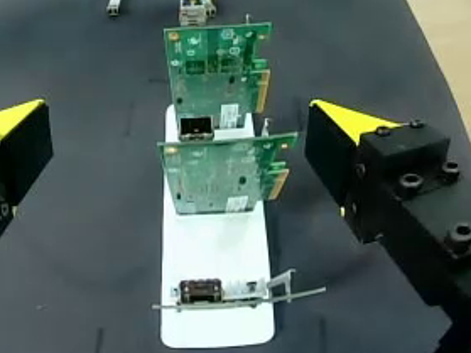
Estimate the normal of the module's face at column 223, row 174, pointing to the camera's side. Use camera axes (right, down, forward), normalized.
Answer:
(0.08, 0.92, -0.38)
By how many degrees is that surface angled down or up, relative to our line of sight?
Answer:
67° down.
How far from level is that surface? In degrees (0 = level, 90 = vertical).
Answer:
89°.
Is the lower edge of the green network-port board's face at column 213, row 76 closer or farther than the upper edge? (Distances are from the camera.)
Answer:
Farther.
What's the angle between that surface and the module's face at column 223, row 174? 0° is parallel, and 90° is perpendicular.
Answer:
1°.
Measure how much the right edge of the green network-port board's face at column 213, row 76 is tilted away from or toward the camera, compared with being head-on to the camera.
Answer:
5° away.
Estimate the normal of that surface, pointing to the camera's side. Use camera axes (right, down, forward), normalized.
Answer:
(0.09, 0.92, -0.39)
